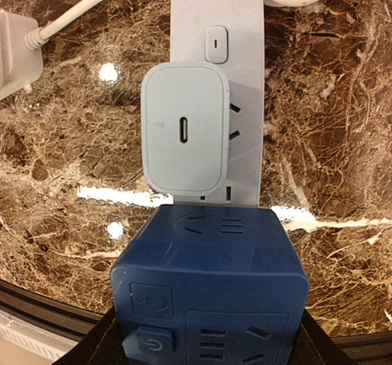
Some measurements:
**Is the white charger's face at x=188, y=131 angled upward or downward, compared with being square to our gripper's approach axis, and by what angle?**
Up by 8 degrees

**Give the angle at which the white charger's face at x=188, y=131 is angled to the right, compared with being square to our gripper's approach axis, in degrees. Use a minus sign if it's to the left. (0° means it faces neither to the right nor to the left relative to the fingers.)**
-5

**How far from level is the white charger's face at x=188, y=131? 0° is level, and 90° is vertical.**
1 degree

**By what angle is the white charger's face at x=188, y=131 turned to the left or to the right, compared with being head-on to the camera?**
Left by 9 degrees

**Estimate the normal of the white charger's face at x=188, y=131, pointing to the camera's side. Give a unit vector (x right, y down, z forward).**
(-0.12, 0.29, -0.95)

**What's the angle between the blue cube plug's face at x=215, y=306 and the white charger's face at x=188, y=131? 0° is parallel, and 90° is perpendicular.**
6 degrees

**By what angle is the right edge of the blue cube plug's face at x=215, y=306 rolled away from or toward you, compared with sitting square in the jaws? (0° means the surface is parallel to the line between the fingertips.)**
Toward by 4 degrees

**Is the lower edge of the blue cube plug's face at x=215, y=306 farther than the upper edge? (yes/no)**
Yes

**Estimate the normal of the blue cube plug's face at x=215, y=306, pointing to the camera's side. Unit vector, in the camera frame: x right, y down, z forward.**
(-0.11, 0.19, -0.98)

